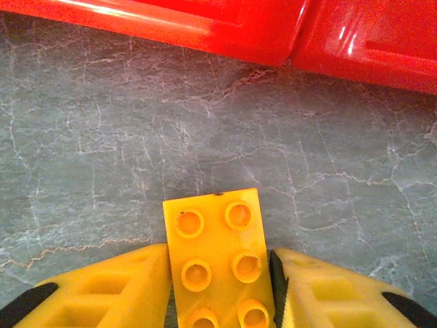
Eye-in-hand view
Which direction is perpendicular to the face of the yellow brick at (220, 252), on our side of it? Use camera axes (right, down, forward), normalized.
[0.03, -0.08, -1.00]
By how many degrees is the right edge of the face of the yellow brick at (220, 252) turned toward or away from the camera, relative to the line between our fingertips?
2° away from the camera.
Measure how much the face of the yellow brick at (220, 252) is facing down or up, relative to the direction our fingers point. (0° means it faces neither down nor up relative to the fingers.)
30° up.
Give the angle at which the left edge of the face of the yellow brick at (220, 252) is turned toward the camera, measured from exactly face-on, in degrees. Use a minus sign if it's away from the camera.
2
